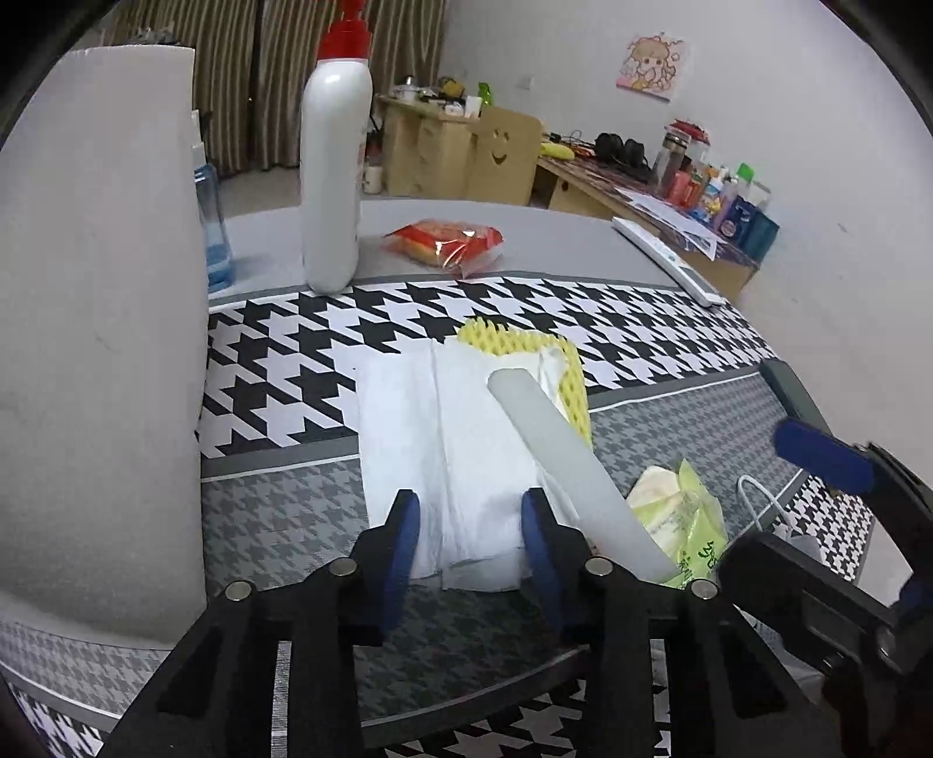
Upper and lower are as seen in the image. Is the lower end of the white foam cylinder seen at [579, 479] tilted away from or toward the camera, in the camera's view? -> Toward.
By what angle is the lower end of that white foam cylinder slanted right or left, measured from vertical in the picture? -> 36° right.
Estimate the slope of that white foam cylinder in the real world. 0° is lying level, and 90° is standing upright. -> 3°.
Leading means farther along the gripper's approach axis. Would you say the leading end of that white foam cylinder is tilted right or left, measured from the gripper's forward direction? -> Left.
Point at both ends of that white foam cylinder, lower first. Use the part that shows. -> [655, 590] and [497, 370]
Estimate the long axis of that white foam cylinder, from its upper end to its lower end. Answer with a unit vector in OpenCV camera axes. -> x=0.46, y=0.67, z=-0.58
